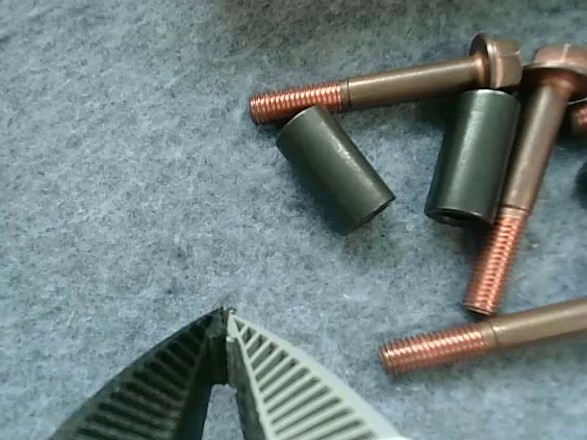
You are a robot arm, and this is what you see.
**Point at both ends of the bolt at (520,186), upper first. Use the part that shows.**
(565,44) and (478,312)

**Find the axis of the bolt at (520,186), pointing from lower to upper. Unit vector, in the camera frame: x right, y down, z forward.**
x=0.30, y=-0.95, z=0.06

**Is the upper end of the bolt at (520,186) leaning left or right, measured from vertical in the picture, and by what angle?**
18 degrees right

